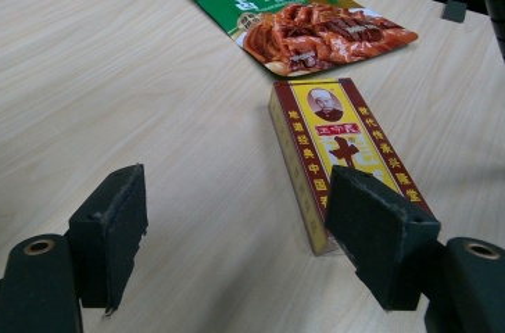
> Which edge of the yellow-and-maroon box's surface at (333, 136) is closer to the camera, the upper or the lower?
Lower
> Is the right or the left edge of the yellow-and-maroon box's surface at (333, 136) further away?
Right
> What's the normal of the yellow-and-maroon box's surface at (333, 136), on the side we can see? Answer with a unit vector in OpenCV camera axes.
(0.13, -0.60, -0.79)
